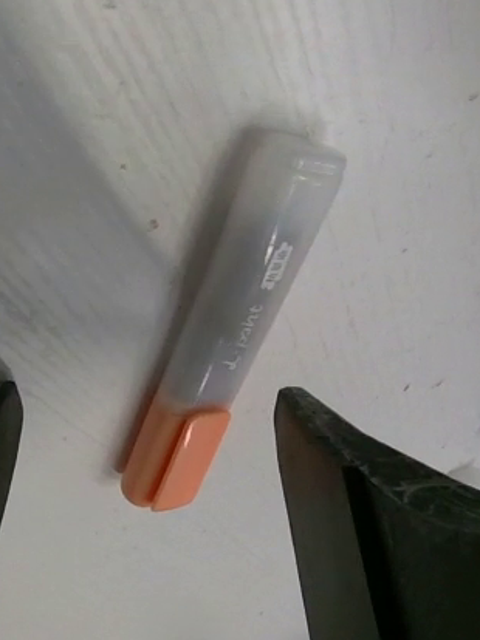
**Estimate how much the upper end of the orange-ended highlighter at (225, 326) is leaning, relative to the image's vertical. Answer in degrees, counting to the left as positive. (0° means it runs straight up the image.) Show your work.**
Ends: upper (306, 139); lower (147, 509)
Result: -23

